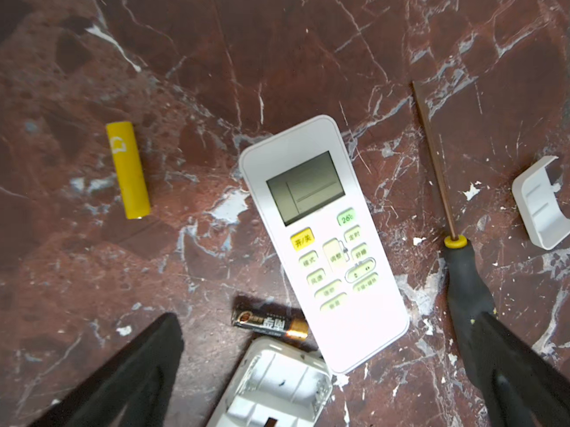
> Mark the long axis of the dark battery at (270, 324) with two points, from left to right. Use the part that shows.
(232, 315) and (308, 332)
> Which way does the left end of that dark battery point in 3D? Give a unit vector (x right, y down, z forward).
(-0.94, -0.29, -0.19)
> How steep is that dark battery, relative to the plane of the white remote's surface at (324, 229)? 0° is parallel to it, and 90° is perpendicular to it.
1 degree
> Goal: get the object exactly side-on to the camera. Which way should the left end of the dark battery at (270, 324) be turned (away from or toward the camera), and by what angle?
Turn it 14 degrees away from the camera
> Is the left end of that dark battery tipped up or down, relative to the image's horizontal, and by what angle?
12 degrees up
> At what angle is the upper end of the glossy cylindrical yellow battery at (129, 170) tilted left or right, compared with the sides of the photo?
12 degrees left
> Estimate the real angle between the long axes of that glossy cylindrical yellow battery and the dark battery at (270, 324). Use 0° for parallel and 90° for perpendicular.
61 degrees
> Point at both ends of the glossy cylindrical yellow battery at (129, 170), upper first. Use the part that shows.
(118, 121) and (139, 218)
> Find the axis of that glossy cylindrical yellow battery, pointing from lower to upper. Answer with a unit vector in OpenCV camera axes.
(-0.17, -0.95, -0.26)
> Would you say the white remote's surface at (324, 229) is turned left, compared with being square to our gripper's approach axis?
Nope
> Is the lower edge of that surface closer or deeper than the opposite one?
Deeper
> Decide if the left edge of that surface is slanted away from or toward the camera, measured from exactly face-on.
Toward the camera
